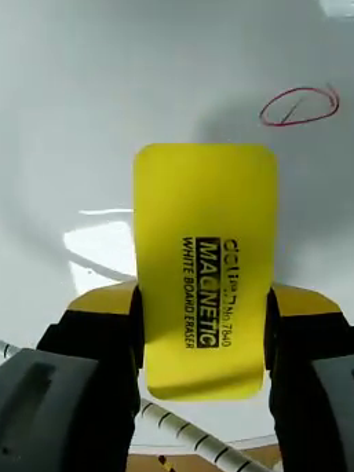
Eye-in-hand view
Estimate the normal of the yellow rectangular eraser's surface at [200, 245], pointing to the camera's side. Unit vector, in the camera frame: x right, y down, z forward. [-0.07, 0.24, -0.97]
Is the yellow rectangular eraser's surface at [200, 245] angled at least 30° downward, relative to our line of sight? no
